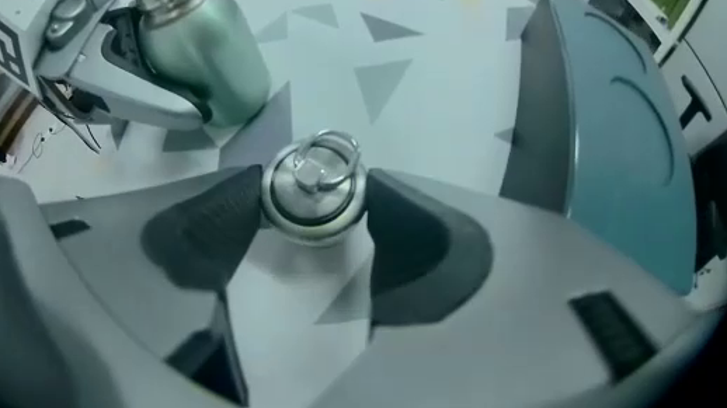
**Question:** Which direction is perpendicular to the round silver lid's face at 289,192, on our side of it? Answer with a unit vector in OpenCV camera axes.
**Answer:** (0.08, 0.02, -1.00)

